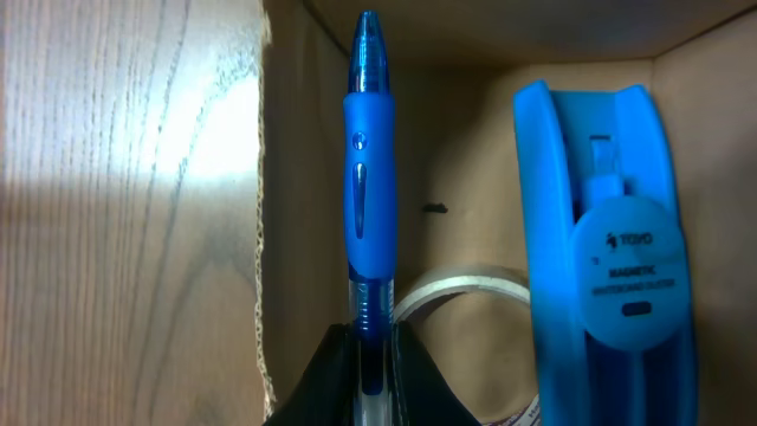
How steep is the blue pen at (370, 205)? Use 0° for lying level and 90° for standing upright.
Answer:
1°
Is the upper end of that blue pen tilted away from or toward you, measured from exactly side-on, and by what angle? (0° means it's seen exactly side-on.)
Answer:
7° toward me
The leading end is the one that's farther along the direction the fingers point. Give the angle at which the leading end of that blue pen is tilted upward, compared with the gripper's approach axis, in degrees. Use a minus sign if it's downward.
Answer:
72
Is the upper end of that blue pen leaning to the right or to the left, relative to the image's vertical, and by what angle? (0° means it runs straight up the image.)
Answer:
0°
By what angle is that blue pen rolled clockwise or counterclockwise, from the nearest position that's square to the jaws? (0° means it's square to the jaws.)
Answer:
1° counterclockwise
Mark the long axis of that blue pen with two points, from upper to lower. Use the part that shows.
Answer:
(368, 11) and (371, 395)
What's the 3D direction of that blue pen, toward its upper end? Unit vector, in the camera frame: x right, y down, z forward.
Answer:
(0.00, -0.99, -0.12)
